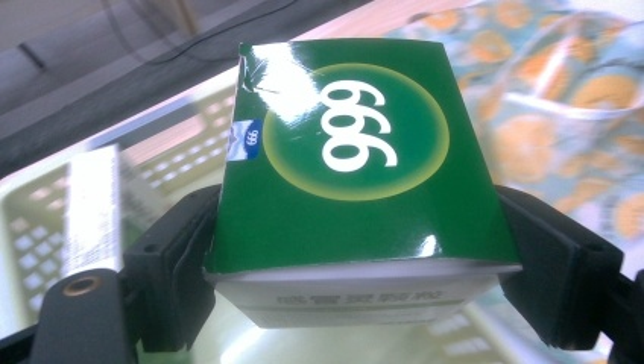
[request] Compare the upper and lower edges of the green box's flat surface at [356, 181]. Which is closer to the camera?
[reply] lower
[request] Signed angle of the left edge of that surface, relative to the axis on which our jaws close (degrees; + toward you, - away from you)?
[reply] -1
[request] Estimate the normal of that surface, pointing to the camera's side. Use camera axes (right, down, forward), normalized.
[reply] (-0.02, -0.49, -0.87)
